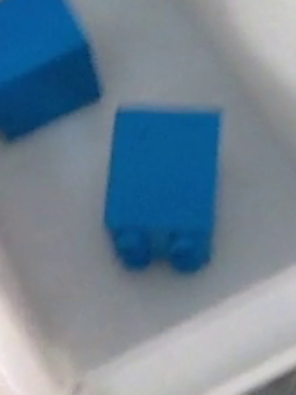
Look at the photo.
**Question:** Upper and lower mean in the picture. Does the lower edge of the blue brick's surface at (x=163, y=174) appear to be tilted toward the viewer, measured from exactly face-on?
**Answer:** yes

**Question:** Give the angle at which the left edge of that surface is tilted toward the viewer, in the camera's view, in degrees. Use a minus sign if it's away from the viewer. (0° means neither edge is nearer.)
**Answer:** -5

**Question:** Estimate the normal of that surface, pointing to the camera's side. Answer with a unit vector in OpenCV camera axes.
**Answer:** x=-0.10, y=-0.41, z=-0.90

